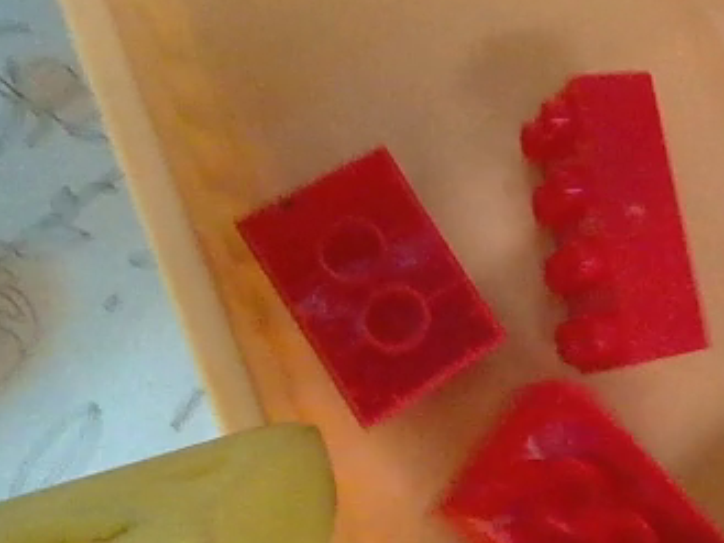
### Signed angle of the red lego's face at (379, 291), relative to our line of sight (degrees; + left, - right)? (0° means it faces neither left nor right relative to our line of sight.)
-5

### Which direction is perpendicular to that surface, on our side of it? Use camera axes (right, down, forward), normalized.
(0.06, -0.12, -0.99)

